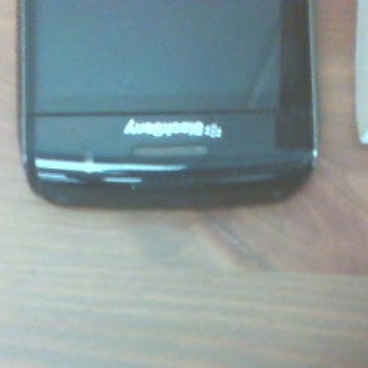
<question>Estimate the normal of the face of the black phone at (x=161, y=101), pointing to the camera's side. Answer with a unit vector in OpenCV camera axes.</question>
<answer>[0.09, -0.29, -0.95]</answer>
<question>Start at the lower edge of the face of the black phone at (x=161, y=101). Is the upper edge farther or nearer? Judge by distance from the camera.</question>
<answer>farther</answer>
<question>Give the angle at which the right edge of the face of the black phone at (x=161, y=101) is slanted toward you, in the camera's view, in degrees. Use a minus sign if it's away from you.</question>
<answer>-4</answer>
